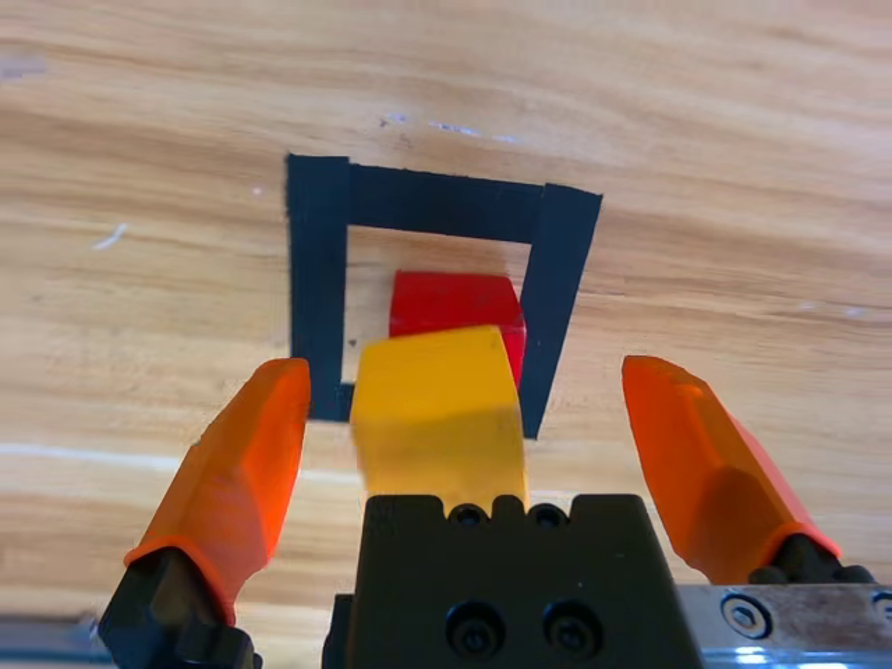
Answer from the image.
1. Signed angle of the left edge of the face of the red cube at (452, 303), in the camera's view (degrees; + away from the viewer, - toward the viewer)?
-5
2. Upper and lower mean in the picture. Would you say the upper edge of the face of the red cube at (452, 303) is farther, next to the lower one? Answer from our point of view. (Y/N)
Y
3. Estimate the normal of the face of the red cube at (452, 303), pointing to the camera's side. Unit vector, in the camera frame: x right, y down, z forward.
(0.03, -0.89, -0.46)
